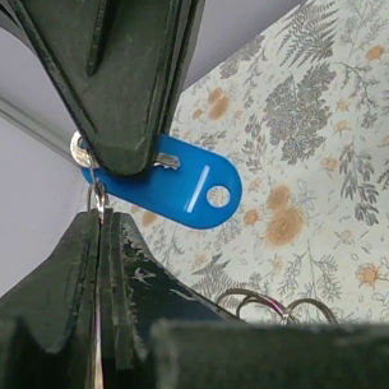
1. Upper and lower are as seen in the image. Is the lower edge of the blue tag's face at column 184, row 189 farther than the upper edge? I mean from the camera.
no
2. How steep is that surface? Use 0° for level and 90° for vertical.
50 degrees
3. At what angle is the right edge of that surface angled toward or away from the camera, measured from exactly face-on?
5 degrees toward
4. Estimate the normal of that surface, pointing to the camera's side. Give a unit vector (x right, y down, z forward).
x=-0.06, y=-0.23, z=-0.97
